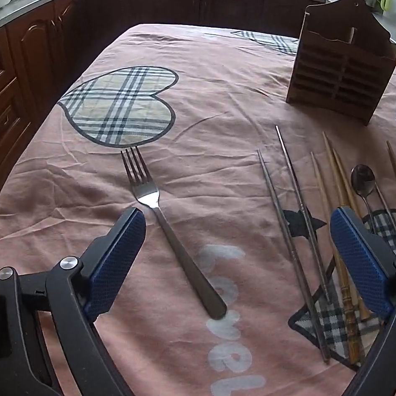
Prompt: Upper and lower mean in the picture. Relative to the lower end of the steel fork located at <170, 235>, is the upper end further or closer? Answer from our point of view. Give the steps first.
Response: Ends: upper <126, 148>; lower <222, 317>
Axis, lower to upper (right, down, forward): x=-0.48, y=-0.71, z=0.51
Result: Further

